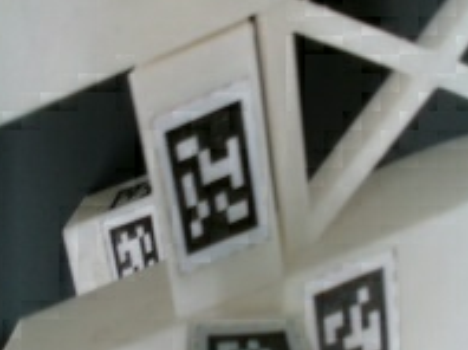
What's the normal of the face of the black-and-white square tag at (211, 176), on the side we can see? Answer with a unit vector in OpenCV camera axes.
(0.02, 0.25, -0.97)
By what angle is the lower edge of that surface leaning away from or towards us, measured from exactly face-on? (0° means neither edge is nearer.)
away by 15 degrees
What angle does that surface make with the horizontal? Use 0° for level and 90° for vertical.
1 degree
